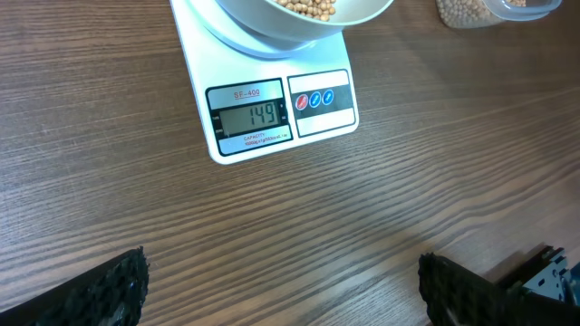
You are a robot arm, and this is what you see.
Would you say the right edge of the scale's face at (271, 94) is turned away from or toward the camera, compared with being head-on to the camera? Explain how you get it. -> Normal (right, down, forward): x=0.44, y=0.03, z=-0.90
Result: Away from the camera
